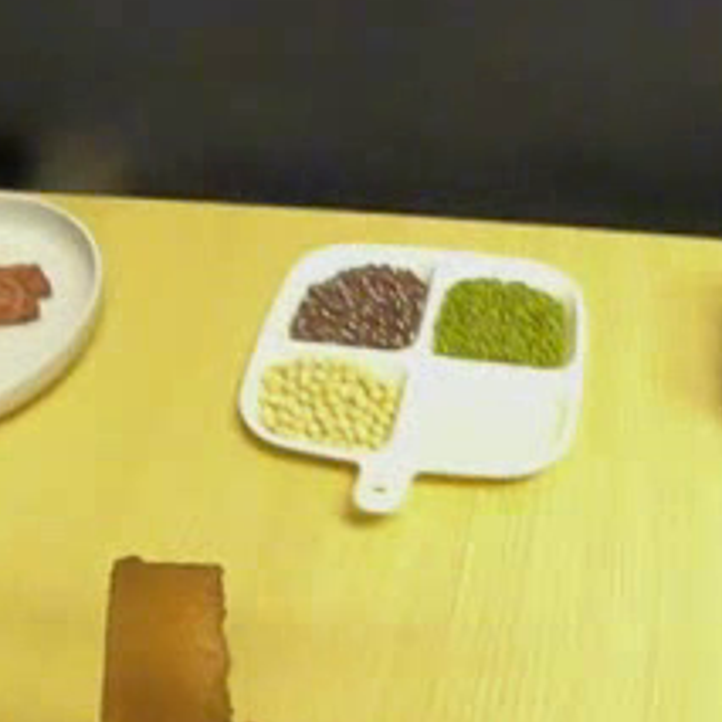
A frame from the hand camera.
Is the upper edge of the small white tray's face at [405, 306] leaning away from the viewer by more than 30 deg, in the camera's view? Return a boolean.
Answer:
True
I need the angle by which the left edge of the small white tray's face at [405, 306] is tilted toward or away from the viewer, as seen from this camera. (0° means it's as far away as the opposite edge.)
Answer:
0 deg
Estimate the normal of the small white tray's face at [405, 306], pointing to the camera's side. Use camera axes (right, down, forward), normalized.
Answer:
(-0.02, -0.74, -0.67)
